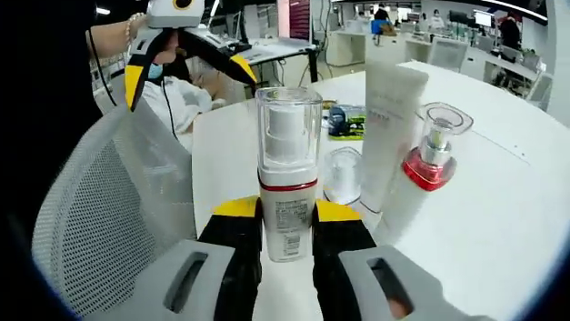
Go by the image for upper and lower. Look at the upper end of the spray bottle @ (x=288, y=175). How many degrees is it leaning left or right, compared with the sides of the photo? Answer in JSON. {"direction": "right", "degrees": 2}
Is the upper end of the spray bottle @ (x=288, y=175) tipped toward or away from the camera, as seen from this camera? toward
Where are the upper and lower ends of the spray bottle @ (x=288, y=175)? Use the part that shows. (x=291, y=87) and (x=285, y=262)
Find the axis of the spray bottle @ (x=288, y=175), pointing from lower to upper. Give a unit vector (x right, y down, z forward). (0.02, -0.87, -0.49)
